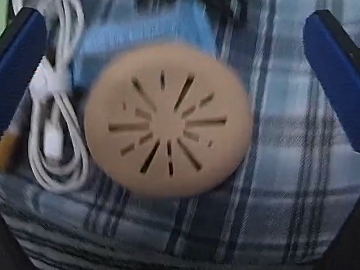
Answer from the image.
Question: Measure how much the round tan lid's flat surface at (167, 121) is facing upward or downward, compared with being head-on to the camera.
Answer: upward by 8°

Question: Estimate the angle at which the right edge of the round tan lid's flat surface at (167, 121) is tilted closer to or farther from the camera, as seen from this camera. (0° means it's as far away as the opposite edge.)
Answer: closer to the camera by 5°

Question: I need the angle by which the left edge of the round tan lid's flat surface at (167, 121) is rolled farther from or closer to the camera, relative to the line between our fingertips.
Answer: farther from the camera by 5°

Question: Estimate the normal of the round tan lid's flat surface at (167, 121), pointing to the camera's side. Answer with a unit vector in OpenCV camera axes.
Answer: [-0.05, -0.09, -0.99]

